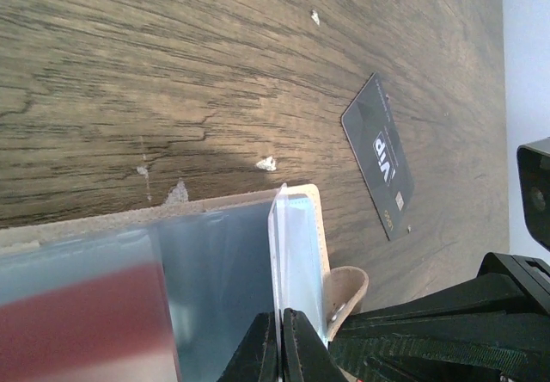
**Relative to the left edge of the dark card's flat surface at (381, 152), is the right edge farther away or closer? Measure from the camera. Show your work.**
Normal (right, down, forward): [0.74, -0.04, -0.67]
Result: Farther away.

